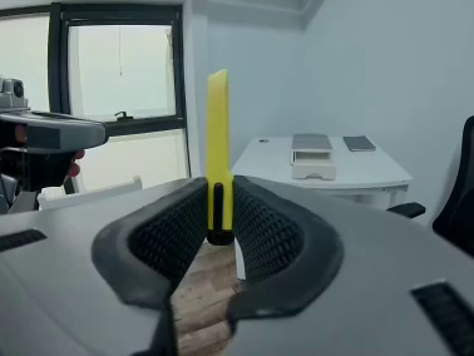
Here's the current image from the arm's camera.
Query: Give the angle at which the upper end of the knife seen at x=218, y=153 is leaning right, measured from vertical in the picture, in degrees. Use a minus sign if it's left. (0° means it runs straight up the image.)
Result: -1
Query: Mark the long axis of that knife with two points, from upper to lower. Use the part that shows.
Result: x=217, y=69 and x=220, y=245
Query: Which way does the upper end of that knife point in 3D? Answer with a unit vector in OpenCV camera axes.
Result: (-0.03, -0.99, -0.13)
